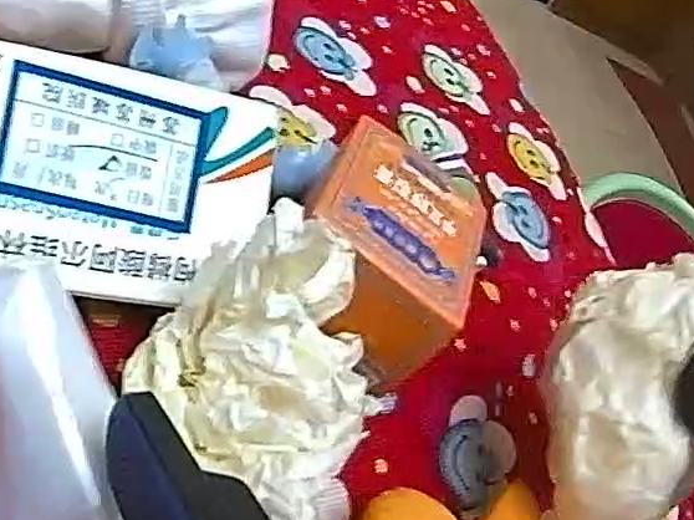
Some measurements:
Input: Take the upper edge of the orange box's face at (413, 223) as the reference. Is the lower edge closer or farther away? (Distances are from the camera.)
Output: closer
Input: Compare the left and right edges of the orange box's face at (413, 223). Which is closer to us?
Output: the left edge
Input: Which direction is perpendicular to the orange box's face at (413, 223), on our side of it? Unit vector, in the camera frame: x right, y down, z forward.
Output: [0.55, -0.53, -0.64]
